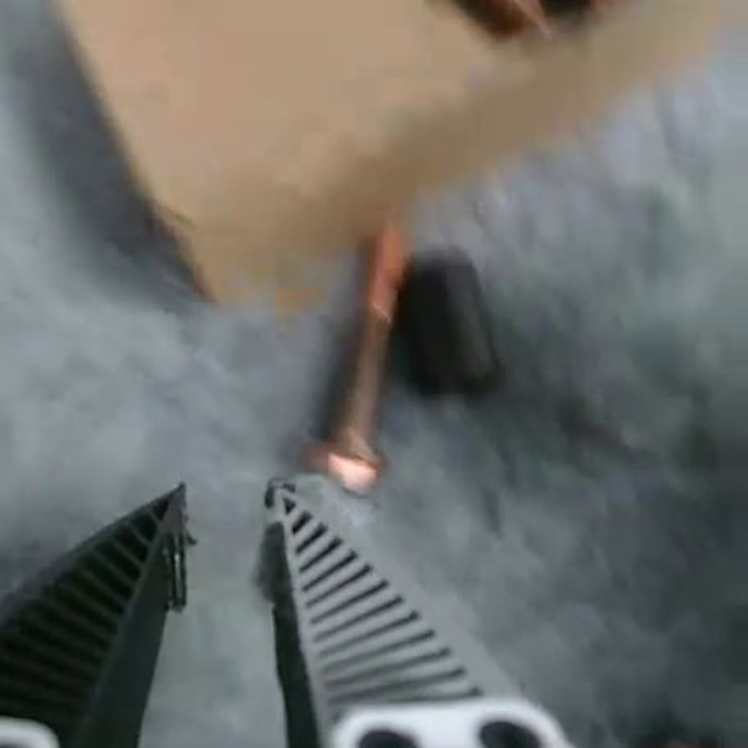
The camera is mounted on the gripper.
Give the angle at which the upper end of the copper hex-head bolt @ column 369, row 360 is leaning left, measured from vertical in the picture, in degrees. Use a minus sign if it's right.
-11

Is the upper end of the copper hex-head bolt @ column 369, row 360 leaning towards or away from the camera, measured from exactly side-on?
away

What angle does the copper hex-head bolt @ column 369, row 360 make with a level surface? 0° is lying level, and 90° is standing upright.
5°

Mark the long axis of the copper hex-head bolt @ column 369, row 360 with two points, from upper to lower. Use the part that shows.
column 395, row 225 and column 344, row 490

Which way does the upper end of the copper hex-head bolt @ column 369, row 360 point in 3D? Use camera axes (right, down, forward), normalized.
x=0.16, y=-0.87, z=0.46

